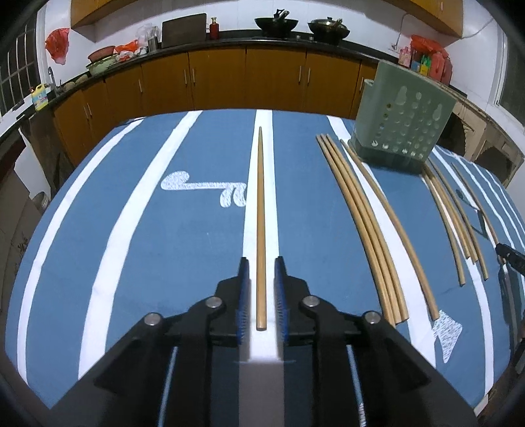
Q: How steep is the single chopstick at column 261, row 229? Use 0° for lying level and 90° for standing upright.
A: 1°.
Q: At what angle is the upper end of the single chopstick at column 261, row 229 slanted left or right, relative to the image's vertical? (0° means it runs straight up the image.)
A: 0°.
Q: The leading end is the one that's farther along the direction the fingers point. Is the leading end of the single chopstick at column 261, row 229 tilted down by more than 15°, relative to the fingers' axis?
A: No.
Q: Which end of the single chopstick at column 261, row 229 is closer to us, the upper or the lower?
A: Lower.
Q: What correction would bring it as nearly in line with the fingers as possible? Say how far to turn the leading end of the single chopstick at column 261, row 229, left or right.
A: 0°.
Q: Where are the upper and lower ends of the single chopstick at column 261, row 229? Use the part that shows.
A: column 260, row 127 and column 261, row 330
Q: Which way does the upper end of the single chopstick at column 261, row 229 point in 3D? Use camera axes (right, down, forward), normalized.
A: [-0.01, -0.76, 0.65]
